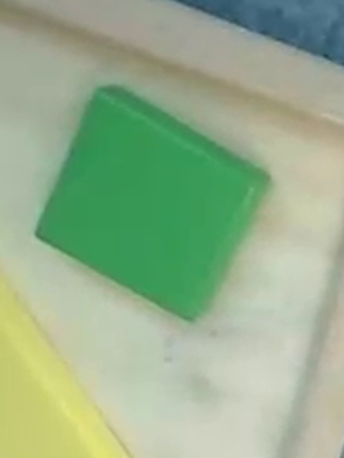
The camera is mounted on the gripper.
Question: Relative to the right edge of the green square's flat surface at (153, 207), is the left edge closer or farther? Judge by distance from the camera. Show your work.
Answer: Normal (right, down, forward): [-0.40, 0.22, -0.89]
Result: farther

